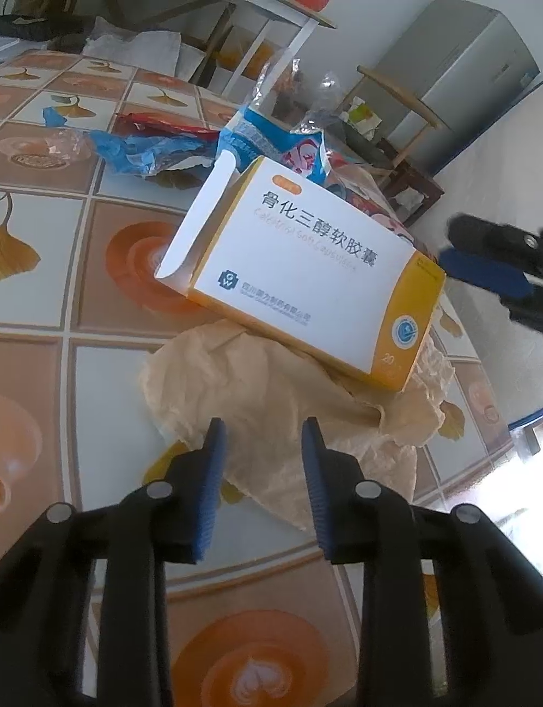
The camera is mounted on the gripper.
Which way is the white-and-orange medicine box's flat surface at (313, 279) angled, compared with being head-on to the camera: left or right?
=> right
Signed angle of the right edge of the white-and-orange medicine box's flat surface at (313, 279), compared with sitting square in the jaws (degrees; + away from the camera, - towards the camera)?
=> 11
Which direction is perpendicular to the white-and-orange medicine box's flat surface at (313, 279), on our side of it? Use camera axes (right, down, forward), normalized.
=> (0.22, 0.11, -0.97)
